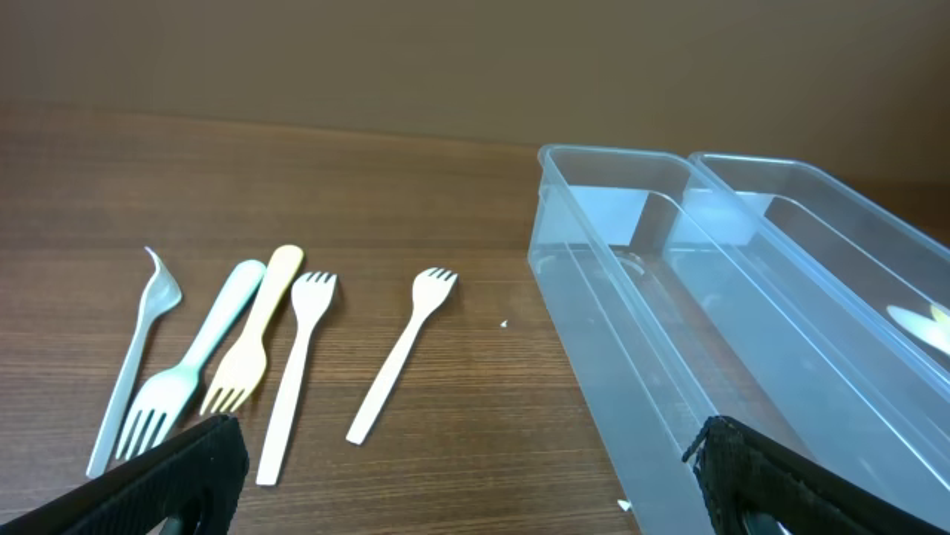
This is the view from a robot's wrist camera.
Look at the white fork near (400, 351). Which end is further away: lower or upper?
Upper.
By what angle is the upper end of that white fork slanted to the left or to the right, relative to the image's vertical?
27° right.
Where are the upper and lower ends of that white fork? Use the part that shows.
(443, 267) and (353, 443)
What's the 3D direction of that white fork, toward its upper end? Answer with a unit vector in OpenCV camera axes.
[0.27, -0.62, 0.74]
